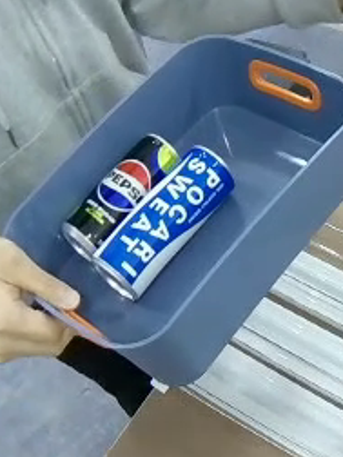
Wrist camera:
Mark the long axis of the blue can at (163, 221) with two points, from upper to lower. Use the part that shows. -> (221, 161) and (107, 283)
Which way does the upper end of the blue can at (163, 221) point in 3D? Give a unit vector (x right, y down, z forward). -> (0.65, -0.69, 0.31)
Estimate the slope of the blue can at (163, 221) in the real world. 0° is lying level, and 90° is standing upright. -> 1°
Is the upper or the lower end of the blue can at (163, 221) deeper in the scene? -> upper
